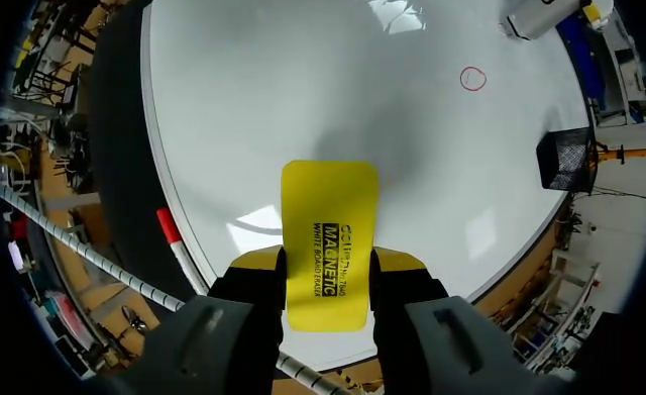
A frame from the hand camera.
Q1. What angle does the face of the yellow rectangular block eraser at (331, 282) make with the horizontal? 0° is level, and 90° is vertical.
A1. 3°.

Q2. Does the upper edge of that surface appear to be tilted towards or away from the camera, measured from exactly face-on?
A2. Towards the camera.

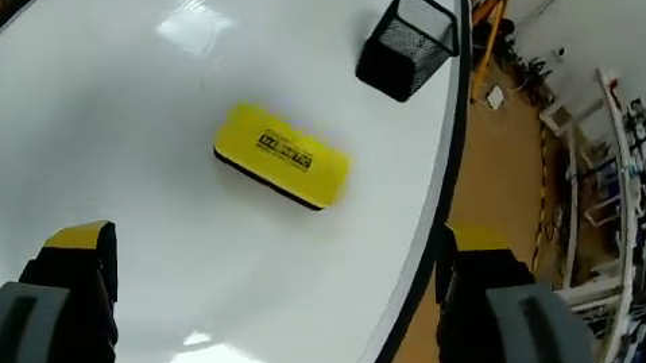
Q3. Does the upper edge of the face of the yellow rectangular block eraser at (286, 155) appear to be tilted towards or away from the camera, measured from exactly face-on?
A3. Away from the camera.

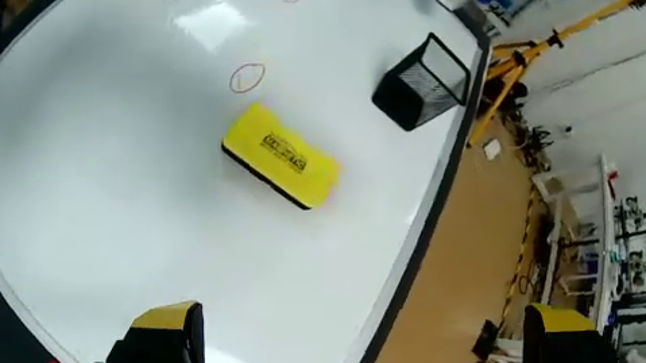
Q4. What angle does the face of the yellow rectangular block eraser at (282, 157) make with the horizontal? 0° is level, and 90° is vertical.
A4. 1°.

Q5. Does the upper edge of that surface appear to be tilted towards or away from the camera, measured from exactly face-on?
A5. Away from the camera.

